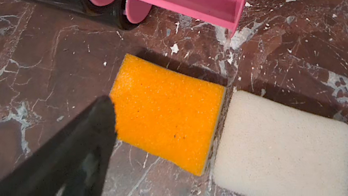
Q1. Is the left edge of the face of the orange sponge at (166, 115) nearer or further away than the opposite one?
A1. further away

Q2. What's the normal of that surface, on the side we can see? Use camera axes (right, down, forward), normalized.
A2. (-0.34, -0.04, -0.94)

